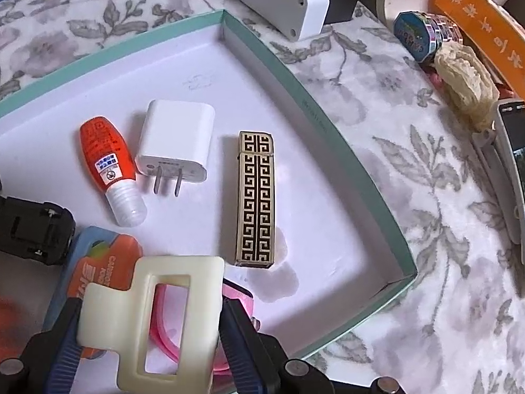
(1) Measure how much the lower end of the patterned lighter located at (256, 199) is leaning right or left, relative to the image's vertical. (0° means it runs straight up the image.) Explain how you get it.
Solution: Ends: lower (253, 268); upper (257, 131)
Result: Left by 2 degrees
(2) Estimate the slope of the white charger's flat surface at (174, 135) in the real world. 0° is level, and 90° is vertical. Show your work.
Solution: Normal (right, down, forward): (0.19, -0.38, -0.91)
Up: (0.16, -0.39, -0.91)
Result: 2 degrees
